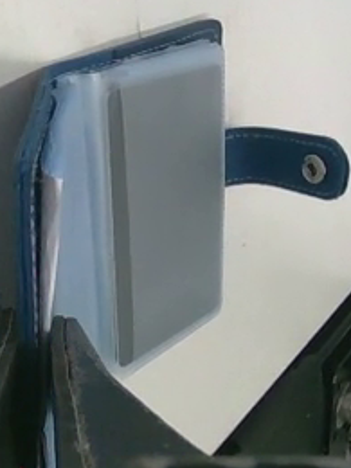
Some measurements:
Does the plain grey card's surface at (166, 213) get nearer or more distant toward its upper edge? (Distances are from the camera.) Nearer
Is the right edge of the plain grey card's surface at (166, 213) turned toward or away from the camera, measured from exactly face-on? Away
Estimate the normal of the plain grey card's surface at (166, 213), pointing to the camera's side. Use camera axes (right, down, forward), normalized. x=0.79, y=0.23, z=-0.56
